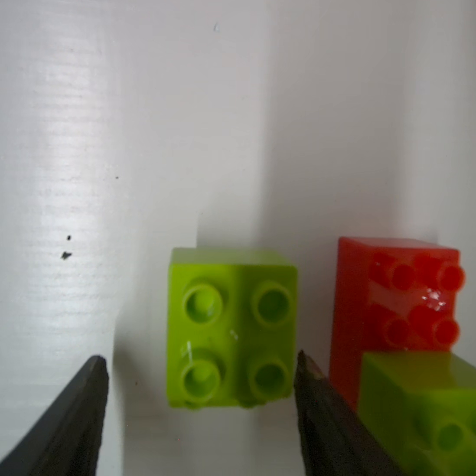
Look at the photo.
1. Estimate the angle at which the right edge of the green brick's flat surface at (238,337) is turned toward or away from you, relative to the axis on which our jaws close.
away from me by 4 degrees
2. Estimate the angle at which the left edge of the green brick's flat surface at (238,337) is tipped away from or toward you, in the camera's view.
toward me by 11 degrees
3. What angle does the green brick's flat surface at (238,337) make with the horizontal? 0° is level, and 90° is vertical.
4 degrees
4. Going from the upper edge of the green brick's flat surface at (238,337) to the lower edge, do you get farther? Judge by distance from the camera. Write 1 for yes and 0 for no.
1
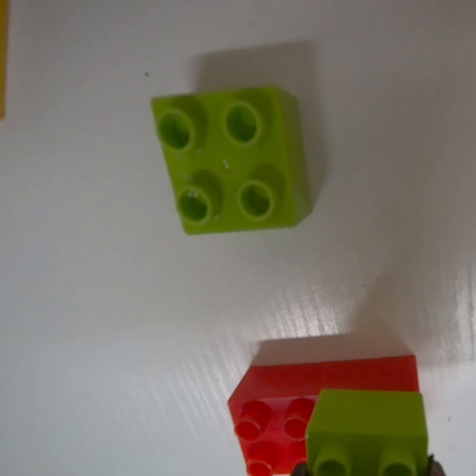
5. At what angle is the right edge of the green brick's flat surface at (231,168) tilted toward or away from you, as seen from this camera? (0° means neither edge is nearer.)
toward me by 23 degrees
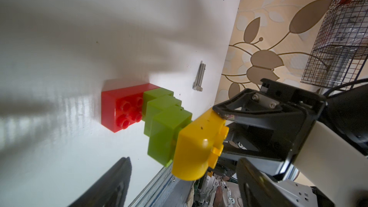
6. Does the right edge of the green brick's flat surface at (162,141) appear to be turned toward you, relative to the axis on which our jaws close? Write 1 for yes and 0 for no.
1
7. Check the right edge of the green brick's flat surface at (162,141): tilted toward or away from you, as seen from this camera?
toward me
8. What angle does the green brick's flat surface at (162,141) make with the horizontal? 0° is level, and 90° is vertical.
88 degrees
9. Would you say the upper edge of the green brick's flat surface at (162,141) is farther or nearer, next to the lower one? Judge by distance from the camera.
nearer
